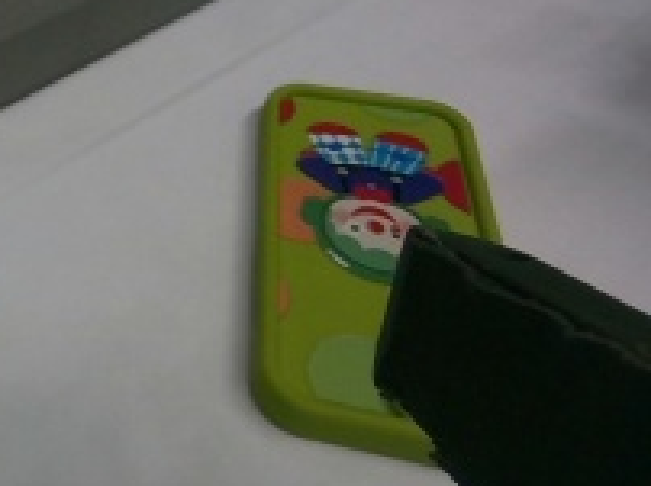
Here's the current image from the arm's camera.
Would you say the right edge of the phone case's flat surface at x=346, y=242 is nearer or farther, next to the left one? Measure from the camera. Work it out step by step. Normal (right, down, forward): [0.32, -0.64, -0.70]
Result: farther
